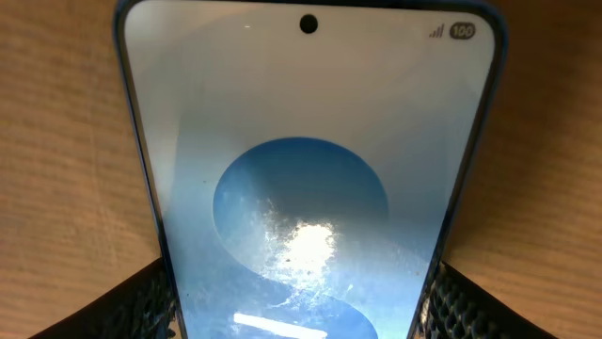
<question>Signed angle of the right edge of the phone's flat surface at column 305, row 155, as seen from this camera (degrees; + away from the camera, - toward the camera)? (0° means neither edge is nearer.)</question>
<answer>-1</answer>
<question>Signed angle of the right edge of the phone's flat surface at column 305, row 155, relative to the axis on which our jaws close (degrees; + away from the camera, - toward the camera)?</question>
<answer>-1</answer>
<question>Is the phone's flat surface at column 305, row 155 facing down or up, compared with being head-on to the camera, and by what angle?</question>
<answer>23° down</answer>
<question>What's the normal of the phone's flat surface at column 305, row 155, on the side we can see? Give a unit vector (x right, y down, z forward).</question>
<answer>[-0.04, 0.43, -0.90]</answer>
